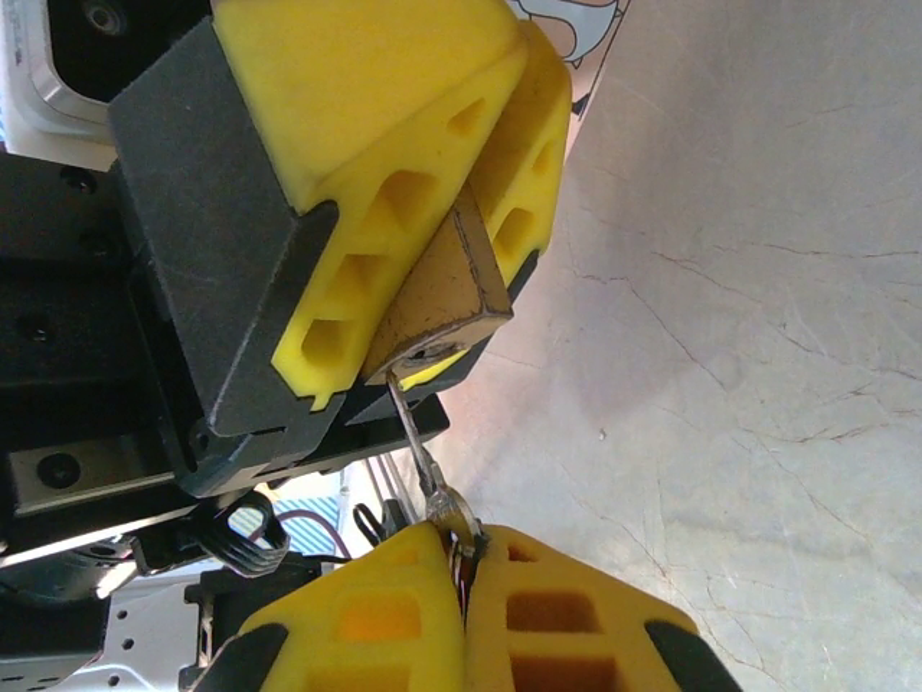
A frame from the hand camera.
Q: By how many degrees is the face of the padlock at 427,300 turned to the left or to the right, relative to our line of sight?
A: 33° to the left.
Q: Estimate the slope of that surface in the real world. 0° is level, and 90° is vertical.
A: 38°.
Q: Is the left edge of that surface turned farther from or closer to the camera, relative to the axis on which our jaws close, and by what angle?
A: 30° farther from the camera.
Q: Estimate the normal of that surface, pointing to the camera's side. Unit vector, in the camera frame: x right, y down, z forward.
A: [-0.50, 0.03, -0.87]
